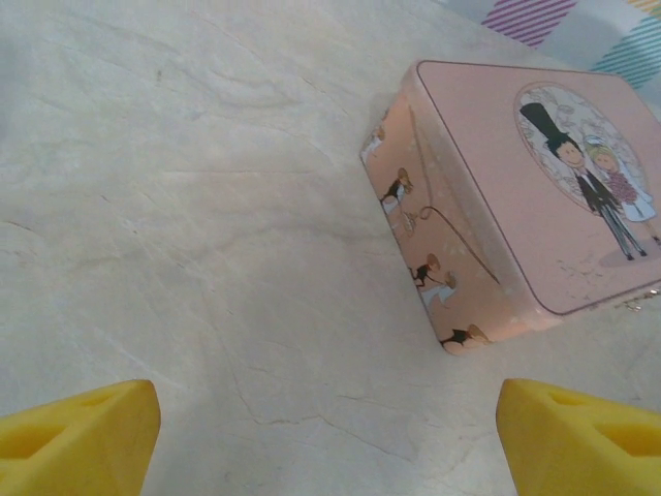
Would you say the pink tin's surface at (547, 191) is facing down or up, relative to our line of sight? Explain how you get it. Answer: Normal (right, down, forward): (0.34, -0.44, -0.83)
Result: Up.
